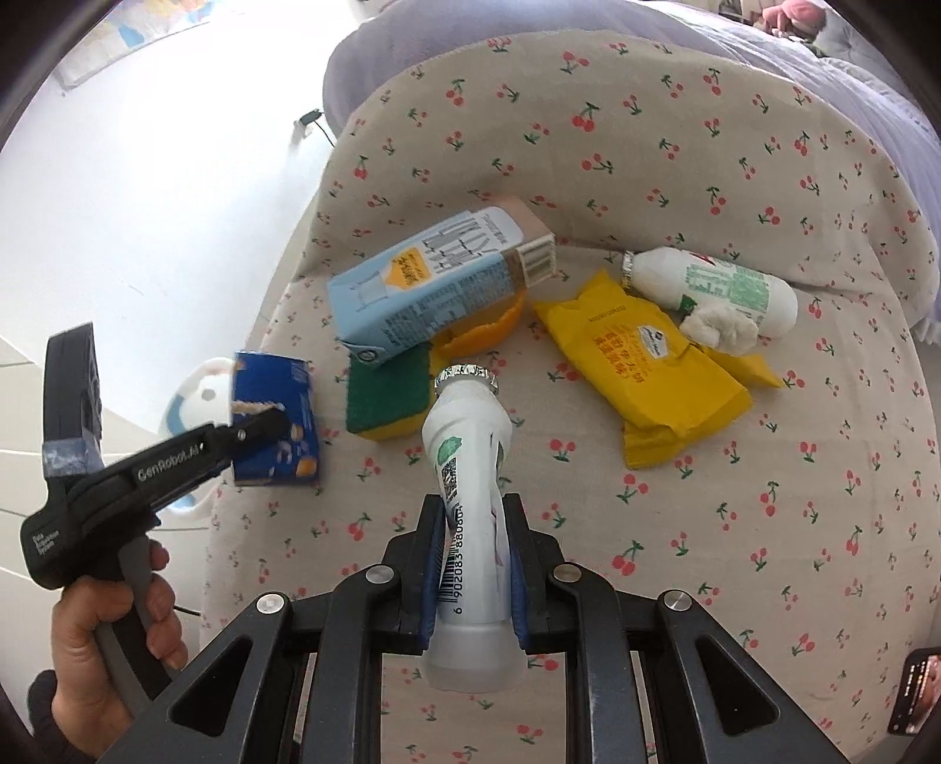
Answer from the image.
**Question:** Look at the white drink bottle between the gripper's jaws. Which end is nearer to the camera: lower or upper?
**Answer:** Lower

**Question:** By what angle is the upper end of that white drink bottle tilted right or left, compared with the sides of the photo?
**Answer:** 3 degrees left

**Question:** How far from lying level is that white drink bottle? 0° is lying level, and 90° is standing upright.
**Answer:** 13 degrees

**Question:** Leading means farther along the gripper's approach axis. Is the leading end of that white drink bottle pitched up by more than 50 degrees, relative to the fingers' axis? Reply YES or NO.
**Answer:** NO

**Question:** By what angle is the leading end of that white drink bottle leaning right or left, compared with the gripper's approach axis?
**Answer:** 4 degrees left

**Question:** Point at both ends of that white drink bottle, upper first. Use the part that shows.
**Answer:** [463, 364] and [483, 692]

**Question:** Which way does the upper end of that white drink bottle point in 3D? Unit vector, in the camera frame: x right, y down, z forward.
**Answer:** x=-0.05, y=-0.73, z=0.68

